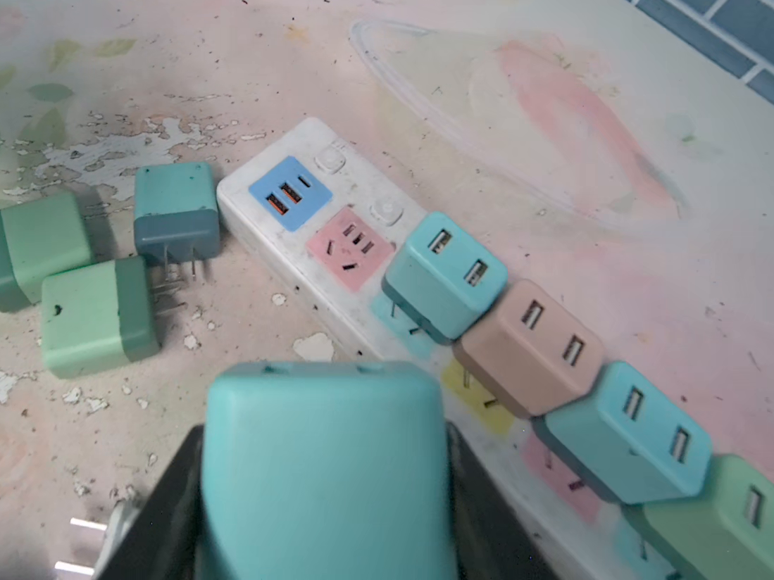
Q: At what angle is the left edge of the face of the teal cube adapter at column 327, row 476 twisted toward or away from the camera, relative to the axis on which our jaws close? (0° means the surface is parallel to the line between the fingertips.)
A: 1 deg away
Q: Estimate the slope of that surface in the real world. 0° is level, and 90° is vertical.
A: 19 deg
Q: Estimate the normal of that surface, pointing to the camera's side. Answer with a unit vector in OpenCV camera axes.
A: (0.13, -0.12, -0.98)
